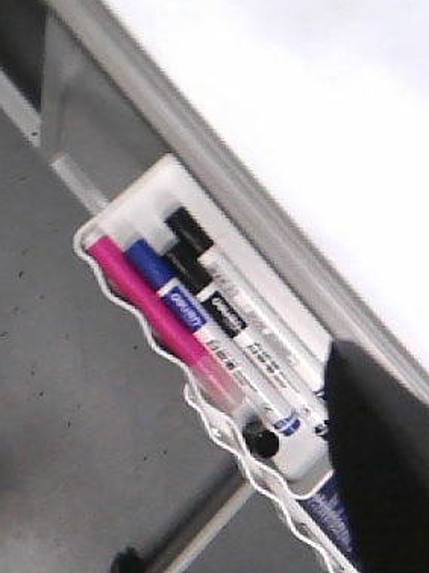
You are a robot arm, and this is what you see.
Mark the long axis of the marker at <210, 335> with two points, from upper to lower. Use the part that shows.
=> <131, 244> and <294, 433>
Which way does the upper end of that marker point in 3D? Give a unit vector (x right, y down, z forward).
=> [-0.65, -0.75, -0.12]
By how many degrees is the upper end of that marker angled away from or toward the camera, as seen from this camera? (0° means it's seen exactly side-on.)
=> toward by 9 degrees
